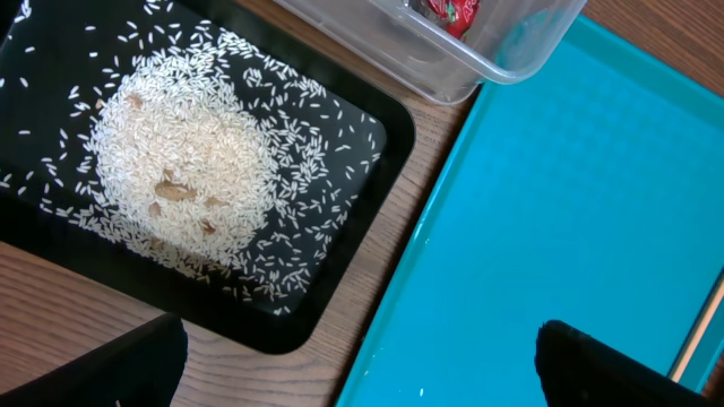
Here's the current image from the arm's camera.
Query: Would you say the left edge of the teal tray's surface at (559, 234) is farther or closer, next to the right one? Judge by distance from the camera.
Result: Closer.
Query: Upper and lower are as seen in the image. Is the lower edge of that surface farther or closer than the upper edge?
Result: Farther.
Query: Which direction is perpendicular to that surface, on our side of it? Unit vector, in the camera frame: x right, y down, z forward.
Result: x=0.13, y=0.12, z=-0.98
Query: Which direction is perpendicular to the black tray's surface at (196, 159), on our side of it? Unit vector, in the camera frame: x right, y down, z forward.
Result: x=0.14, y=0.12, z=-0.98
